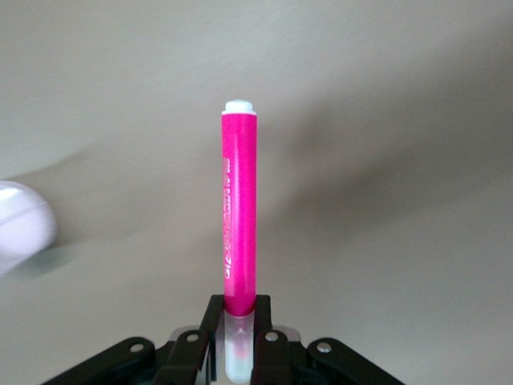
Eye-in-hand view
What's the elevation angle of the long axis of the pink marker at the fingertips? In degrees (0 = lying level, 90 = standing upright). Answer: 8°
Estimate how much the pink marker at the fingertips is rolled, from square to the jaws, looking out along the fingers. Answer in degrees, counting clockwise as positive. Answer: 2
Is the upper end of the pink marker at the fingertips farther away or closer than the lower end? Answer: closer
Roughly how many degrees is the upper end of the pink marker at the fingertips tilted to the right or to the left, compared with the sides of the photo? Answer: 0°
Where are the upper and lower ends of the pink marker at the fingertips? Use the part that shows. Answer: (239,100) and (240,315)
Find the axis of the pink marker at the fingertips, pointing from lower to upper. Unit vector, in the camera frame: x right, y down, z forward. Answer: (0.01, -0.98, -0.20)
